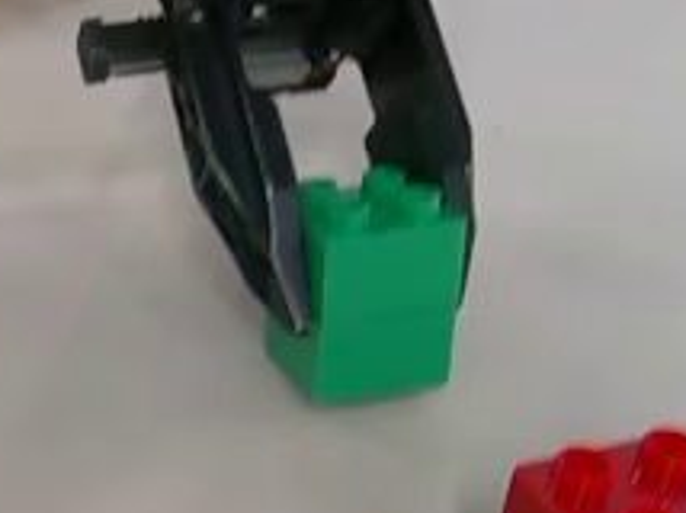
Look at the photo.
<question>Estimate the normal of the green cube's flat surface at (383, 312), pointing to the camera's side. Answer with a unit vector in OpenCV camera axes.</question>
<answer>[0.37, 0.33, -0.87]</answer>
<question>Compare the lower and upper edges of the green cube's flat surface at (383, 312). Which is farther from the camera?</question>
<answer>Lower.</answer>
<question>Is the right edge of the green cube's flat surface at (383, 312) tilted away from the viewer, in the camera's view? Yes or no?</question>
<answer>Yes.</answer>
